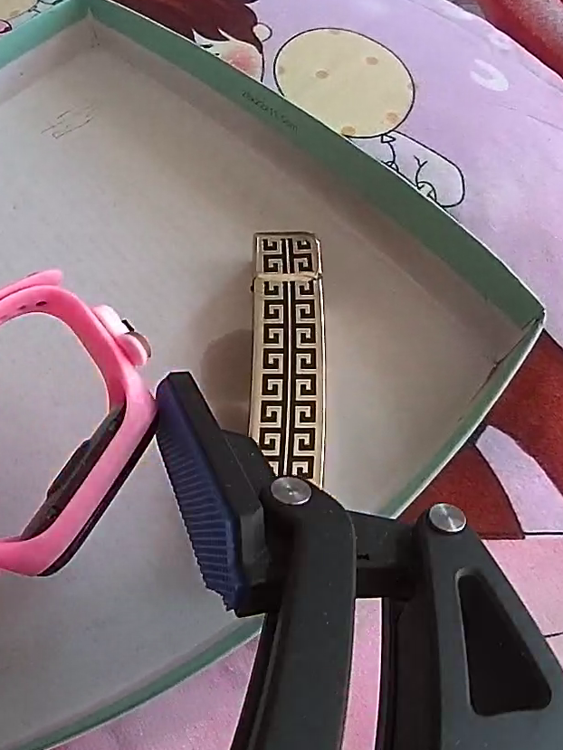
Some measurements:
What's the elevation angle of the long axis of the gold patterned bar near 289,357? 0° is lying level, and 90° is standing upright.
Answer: 1°
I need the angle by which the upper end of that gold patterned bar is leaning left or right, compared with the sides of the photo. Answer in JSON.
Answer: {"direction": "none", "degrees": 0}
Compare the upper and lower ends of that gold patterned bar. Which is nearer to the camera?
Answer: the lower end
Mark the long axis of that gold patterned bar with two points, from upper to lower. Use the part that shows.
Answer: 285,229 and 283,486
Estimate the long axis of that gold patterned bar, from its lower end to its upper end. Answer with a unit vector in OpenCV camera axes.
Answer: x=0.00, y=-0.94, z=0.34
